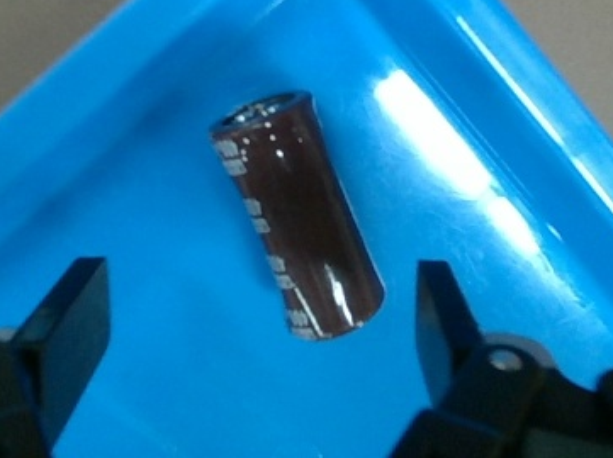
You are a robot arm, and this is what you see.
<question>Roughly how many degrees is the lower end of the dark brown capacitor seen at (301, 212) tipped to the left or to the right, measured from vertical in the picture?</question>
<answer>21 deg right</answer>
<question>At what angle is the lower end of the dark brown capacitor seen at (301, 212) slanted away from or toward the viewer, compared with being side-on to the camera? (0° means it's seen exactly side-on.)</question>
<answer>21 deg away</answer>
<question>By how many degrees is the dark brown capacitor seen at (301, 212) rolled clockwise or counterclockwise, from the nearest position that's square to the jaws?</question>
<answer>19 deg CCW</answer>
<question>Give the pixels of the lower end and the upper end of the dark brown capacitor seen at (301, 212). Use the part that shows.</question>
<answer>(347, 333) and (258, 100)</answer>
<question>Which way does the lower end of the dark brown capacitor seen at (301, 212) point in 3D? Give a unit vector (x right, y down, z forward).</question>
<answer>(0.34, 0.87, 0.37)</answer>
